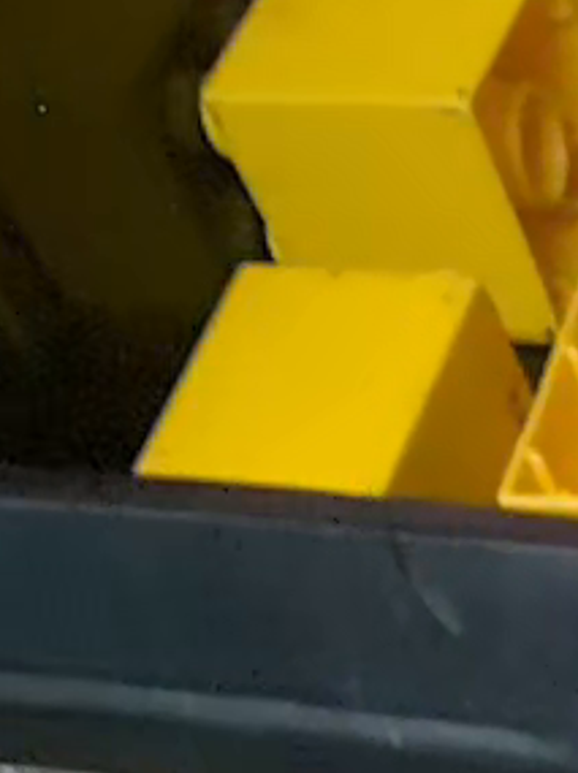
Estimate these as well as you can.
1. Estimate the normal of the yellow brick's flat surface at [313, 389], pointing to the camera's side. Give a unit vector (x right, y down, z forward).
x=-0.41, y=-0.73, z=-0.54
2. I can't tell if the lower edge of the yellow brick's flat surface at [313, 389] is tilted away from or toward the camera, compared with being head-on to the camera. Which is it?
Toward
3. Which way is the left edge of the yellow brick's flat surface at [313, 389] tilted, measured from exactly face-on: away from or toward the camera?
Away
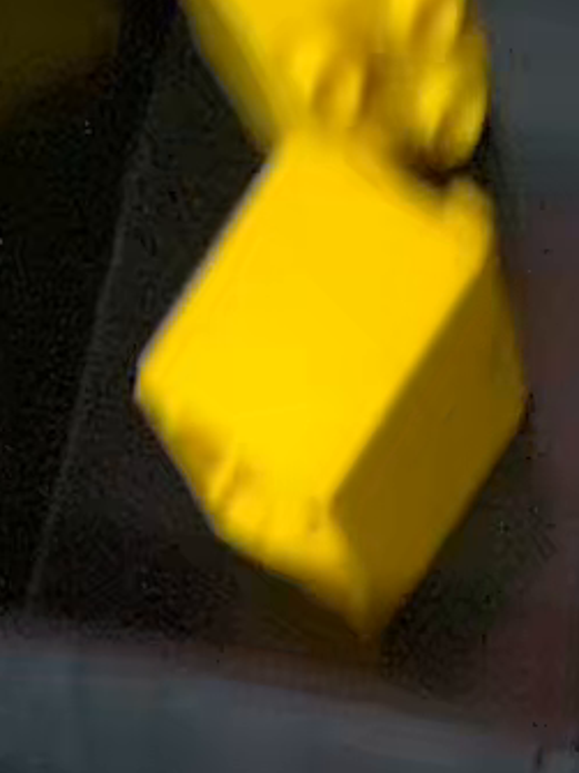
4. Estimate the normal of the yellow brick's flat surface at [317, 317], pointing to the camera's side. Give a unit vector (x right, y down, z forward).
x=-0.26, y=-0.54, z=-0.80
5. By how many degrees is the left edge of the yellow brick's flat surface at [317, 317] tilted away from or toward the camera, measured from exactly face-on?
Away by 17 degrees
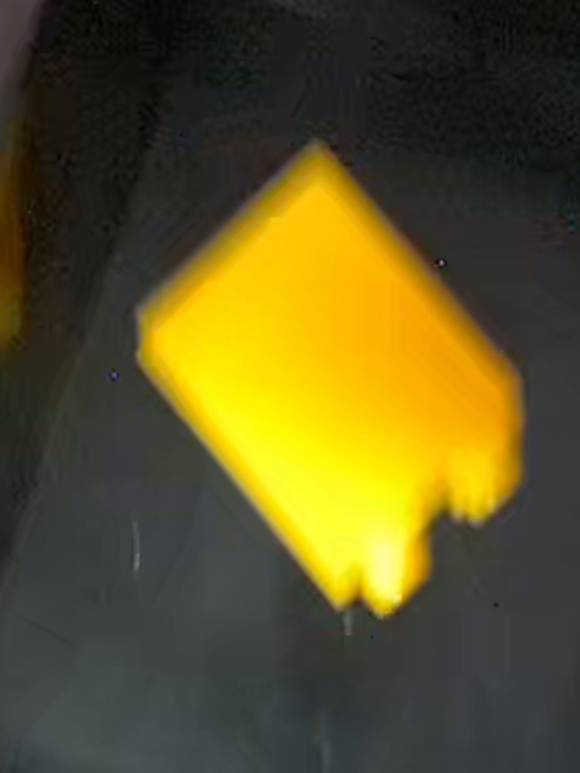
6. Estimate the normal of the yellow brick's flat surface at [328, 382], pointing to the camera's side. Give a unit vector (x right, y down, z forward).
x=0.04, y=-0.08, z=-1.00
